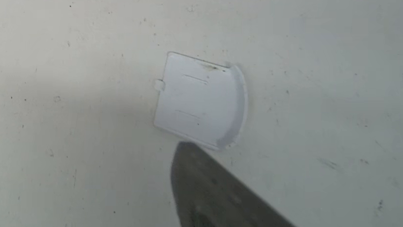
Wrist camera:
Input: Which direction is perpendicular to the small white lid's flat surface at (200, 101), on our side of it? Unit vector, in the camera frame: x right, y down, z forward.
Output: x=0.23, y=-0.39, z=-0.89
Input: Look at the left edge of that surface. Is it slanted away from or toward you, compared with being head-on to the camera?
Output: Toward.
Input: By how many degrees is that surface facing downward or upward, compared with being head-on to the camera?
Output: 25° up.
